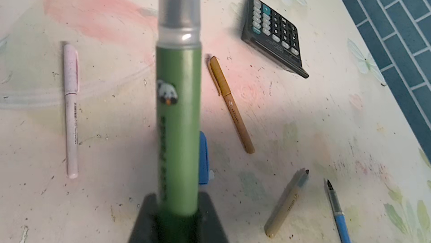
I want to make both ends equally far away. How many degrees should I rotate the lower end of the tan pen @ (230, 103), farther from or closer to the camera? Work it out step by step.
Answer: Ends: lower (252, 153); upper (210, 57)
Axis, upper to lower (right, down, forward): [0.41, 0.91, 0.00]
Result: turn it farther from the camera by 2 degrees
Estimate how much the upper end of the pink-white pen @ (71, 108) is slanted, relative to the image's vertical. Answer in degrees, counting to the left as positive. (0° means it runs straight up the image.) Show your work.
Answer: Ends: upper (70, 43); lower (72, 178)
Result: 1
